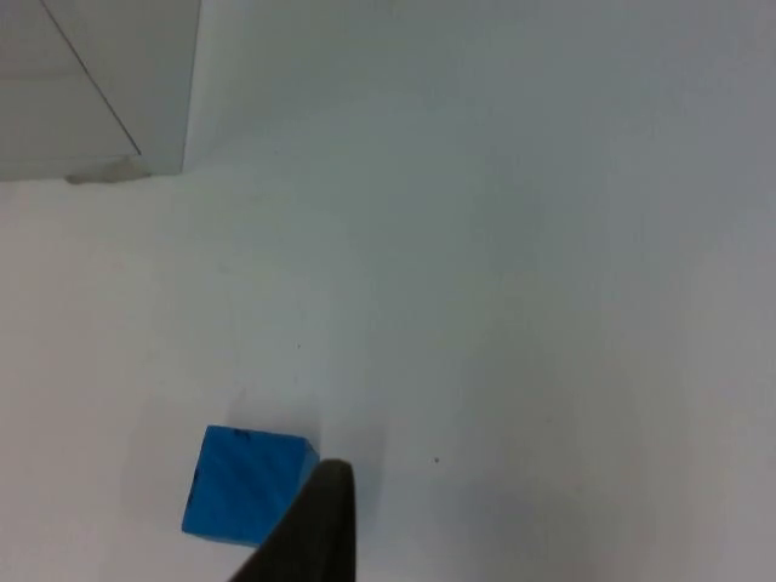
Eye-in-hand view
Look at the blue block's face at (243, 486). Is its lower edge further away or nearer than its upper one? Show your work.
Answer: Normal (right, down, forward): x=-0.06, y=-0.40, z=-0.91
Result: nearer
